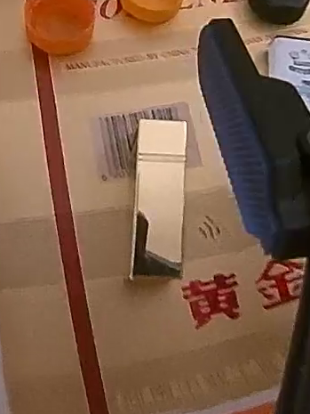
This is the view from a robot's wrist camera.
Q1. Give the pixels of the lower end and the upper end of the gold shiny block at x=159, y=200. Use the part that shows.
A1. x=156, y=280 and x=161, y=119

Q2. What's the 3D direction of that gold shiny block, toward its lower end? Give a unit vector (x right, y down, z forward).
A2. [-0.02, 0.99, -0.16]

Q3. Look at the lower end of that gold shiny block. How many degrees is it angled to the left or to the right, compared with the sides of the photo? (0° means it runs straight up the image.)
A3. 2 degrees to the left

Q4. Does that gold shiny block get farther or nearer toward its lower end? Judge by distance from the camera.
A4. nearer

